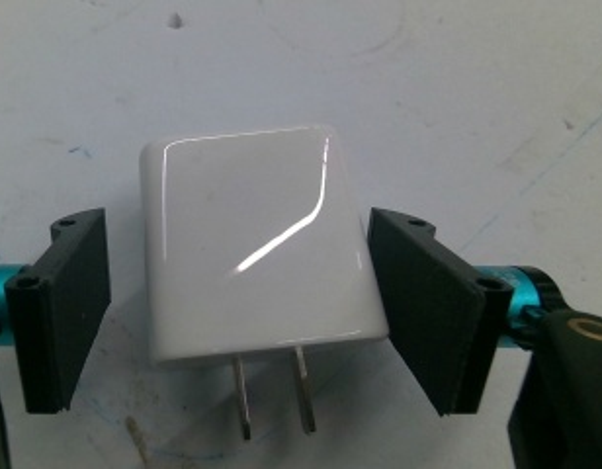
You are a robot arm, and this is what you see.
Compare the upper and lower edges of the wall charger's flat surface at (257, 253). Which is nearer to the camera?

lower

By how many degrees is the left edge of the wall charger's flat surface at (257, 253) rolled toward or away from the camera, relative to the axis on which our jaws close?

1 degree away

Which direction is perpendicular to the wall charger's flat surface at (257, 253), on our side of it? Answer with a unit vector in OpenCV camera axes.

x=0.19, y=-0.36, z=-0.91

